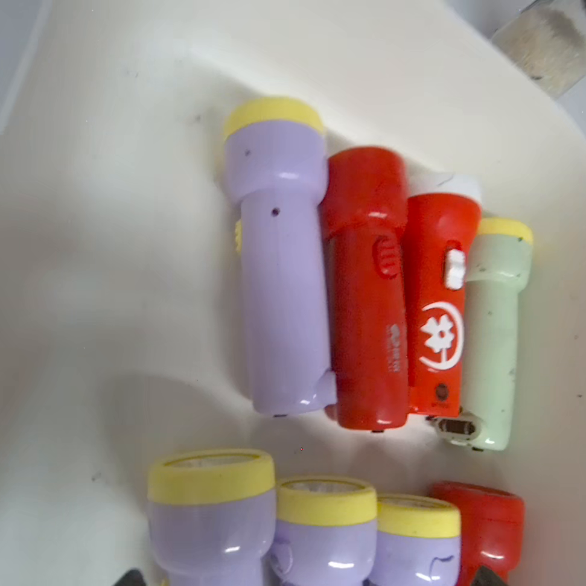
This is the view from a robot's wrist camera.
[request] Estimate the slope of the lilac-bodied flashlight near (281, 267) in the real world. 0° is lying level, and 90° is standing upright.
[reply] 6 degrees
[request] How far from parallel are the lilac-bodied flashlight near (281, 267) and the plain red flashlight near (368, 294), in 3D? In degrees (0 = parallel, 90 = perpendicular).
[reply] 4 degrees
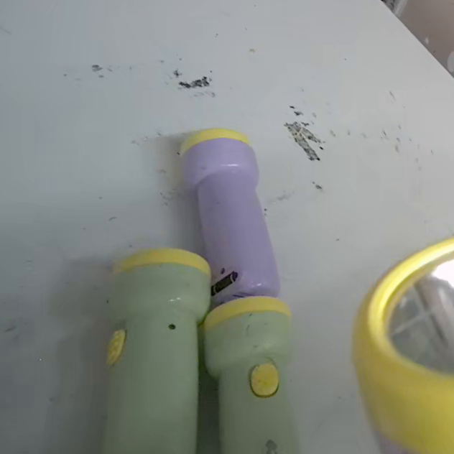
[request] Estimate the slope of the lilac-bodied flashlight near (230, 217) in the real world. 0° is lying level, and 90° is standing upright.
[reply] 2 degrees
